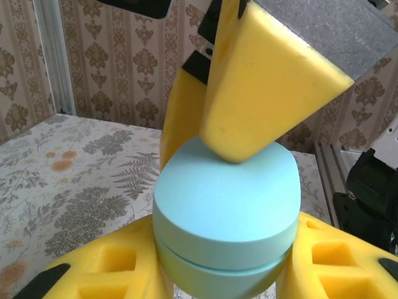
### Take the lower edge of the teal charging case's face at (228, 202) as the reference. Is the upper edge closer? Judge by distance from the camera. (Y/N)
N

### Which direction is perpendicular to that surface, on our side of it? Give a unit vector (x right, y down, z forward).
[0.04, -0.81, -0.59]

